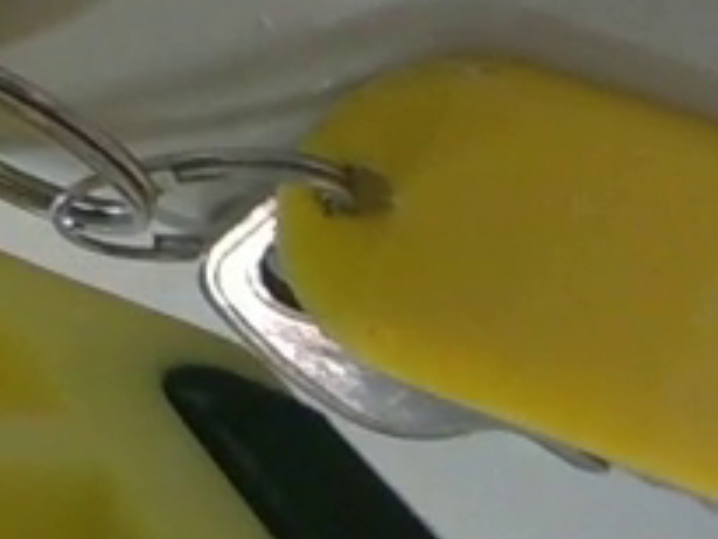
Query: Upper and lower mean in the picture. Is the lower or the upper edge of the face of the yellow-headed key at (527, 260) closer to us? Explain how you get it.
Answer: Normal (right, down, forward): [0.05, 0.39, -0.92]
Result: the upper edge
